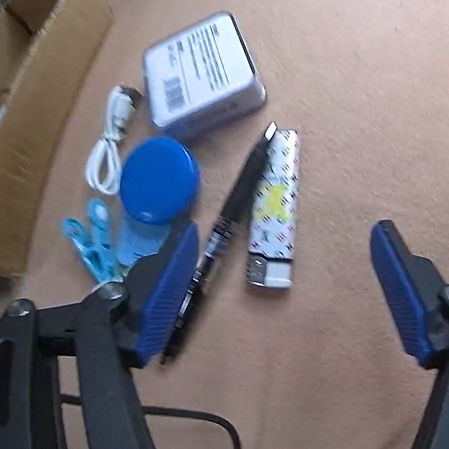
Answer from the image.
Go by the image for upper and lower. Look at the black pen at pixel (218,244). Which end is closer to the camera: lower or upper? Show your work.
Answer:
Ends: lower (165,363); upper (274,123)
Axis, upper to lower (right, down, forward): [-0.42, 0.90, 0.08]
Result: The upper end.
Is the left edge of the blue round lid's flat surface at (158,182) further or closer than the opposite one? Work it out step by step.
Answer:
Normal (right, down, forward): [-0.32, -0.08, -0.95]
Result: Further.
